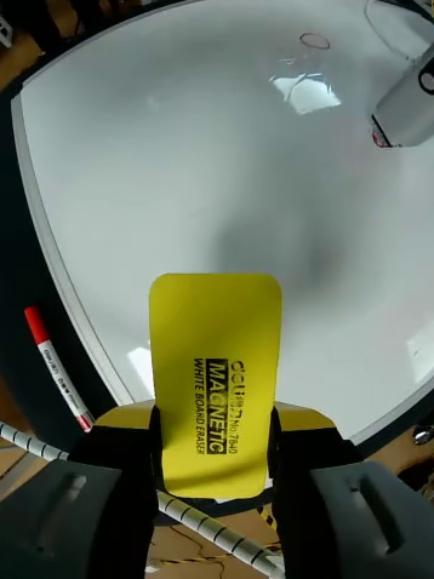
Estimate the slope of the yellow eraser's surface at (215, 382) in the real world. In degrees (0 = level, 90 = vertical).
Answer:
4 degrees
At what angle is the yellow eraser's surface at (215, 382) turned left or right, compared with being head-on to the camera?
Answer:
3 degrees left
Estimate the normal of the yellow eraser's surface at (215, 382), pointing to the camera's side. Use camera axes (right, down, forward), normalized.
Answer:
[-0.04, 0.00, -1.00]
